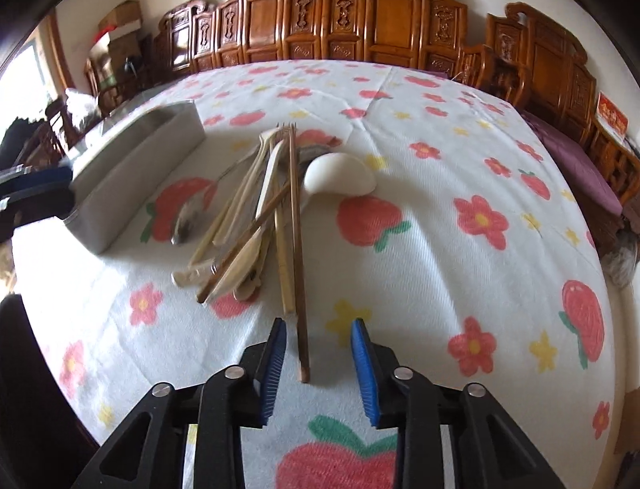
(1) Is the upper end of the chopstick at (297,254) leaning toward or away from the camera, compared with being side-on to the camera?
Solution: away
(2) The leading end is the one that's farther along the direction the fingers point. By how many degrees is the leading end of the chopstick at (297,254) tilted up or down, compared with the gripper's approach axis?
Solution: 50 deg up
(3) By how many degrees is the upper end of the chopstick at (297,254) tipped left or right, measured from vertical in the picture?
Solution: 3 deg left
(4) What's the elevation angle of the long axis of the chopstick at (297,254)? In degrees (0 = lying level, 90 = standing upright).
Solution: 7 deg
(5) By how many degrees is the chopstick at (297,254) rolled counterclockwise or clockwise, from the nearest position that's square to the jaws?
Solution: 6 deg counterclockwise
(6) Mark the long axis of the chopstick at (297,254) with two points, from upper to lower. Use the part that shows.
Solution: (292,125) and (306,383)
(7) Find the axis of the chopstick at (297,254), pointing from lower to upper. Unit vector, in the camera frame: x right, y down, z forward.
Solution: x=-0.09, y=-0.86, z=0.50
